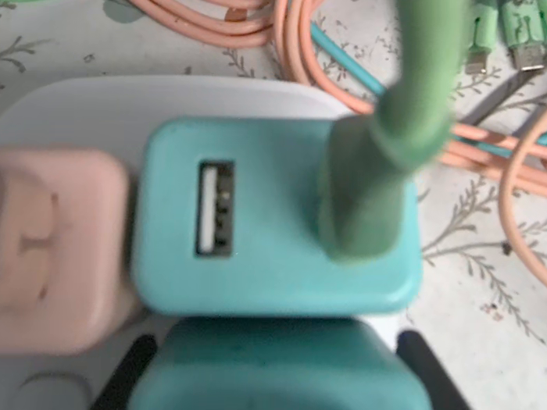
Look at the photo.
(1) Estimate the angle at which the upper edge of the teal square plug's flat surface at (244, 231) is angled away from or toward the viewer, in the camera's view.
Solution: away by 2°
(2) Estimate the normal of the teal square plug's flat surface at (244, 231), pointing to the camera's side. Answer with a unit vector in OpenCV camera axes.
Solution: [0.01, -0.08, -1.00]
